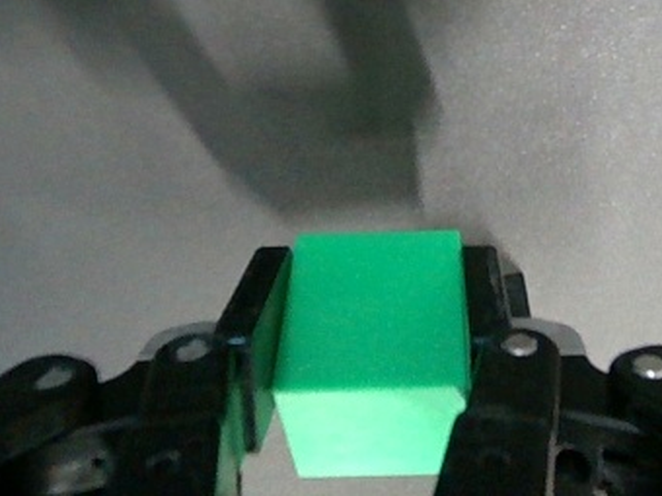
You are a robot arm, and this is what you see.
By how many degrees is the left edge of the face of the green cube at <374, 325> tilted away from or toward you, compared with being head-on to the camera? 4 degrees away from me.
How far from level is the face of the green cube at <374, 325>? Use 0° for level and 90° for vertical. 89 degrees.
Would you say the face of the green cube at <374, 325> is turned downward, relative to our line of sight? No.
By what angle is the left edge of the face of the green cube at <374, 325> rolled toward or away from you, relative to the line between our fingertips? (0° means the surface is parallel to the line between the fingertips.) 0 degrees.
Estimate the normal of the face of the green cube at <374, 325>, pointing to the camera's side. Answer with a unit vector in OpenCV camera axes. x=-0.10, y=-0.57, z=-0.81
